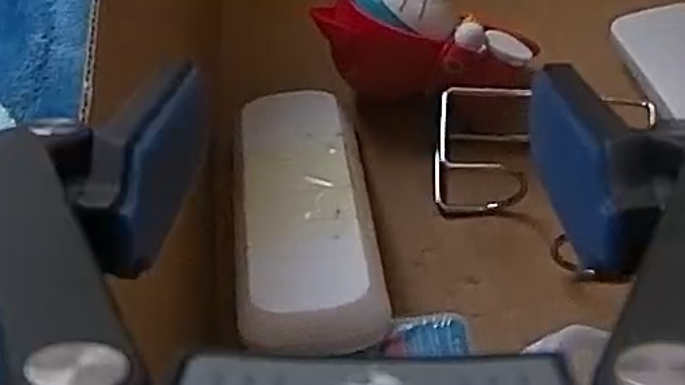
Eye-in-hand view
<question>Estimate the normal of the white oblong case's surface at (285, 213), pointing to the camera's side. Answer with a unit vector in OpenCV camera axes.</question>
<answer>[-0.12, -0.73, -0.68]</answer>
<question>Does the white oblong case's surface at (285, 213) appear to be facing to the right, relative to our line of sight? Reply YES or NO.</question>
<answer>NO</answer>
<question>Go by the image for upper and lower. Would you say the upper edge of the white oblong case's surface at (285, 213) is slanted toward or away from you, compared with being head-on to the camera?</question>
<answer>away</answer>
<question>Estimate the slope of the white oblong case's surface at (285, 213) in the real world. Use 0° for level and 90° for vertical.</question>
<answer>15 degrees</answer>
